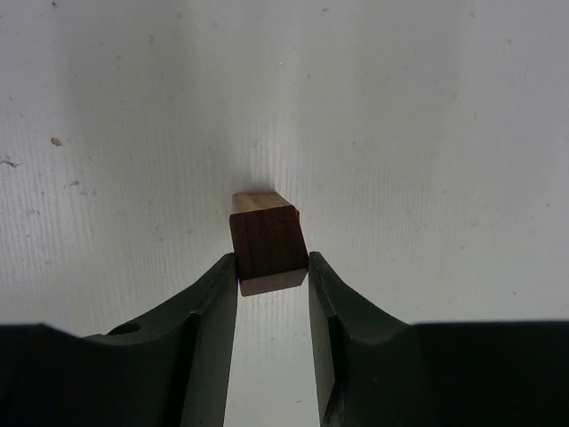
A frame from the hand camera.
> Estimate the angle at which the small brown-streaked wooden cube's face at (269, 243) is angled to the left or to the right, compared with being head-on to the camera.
3 deg right
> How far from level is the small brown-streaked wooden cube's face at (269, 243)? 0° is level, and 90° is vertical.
38 deg
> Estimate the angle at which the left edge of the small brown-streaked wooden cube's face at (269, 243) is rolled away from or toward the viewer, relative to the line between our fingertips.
6 deg toward
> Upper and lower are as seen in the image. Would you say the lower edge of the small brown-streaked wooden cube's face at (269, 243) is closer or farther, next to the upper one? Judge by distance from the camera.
closer
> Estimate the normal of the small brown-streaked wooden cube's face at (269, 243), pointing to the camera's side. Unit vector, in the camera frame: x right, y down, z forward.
x=0.08, y=-0.42, z=-0.90
